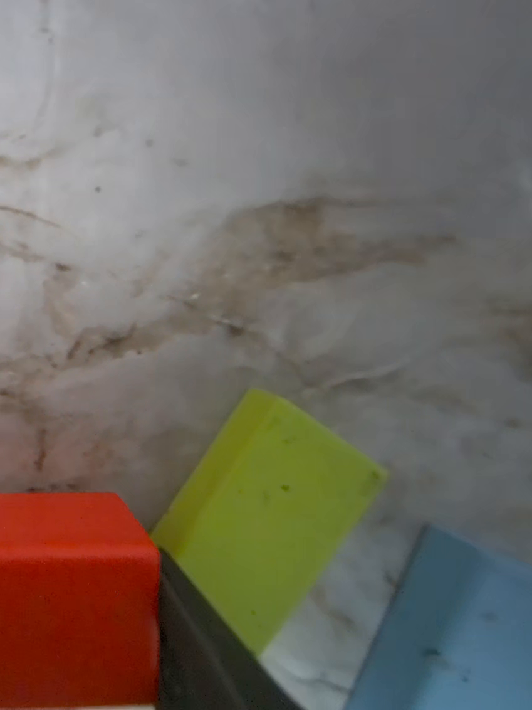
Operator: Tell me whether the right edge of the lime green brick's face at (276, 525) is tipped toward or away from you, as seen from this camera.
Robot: away from me
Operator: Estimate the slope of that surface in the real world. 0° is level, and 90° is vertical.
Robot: 1°
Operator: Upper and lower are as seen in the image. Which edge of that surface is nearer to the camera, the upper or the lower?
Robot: the upper edge
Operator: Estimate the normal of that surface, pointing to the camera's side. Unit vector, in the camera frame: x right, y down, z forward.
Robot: (0.46, 0.10, -0.88)
